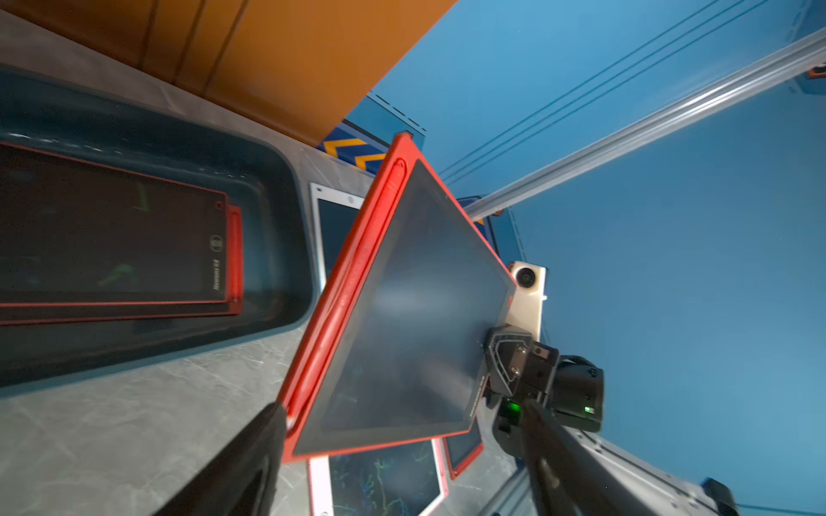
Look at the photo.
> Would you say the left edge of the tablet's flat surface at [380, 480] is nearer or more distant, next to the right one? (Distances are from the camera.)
nearer
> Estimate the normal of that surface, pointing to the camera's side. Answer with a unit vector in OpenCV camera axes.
x=0.75, y=-0.28, z=-0.60
